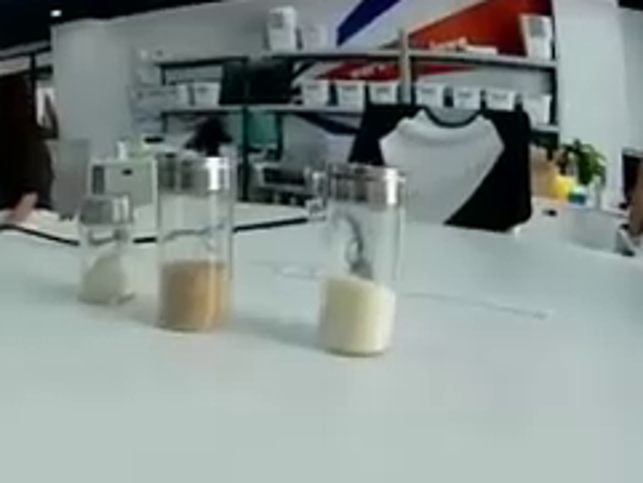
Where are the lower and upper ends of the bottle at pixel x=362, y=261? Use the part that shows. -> x=351, y=355 and x=368, y=166
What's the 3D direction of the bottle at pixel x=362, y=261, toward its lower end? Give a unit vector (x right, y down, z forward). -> x=-0.07, y=0.98, z=0.17
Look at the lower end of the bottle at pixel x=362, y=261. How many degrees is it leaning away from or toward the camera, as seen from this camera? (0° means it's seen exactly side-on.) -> Away by 12 degrees
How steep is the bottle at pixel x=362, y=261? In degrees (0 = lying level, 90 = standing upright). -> 89 degrees
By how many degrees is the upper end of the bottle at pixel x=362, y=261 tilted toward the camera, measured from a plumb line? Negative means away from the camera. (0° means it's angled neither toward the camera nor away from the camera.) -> 0
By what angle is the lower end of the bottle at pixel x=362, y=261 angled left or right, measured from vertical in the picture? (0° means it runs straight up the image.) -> Left by 5 degrees
